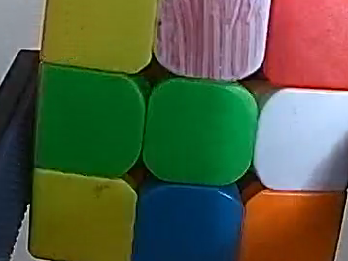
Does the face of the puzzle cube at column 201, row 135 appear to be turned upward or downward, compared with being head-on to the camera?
Downward.

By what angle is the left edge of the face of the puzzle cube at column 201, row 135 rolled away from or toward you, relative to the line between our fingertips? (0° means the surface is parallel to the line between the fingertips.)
5 deg toward me.

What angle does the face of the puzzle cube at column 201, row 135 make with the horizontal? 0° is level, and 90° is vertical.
8 deg.

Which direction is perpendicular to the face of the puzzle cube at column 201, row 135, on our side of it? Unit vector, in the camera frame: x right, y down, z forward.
x=0.08, y=0.25, z=-0.97

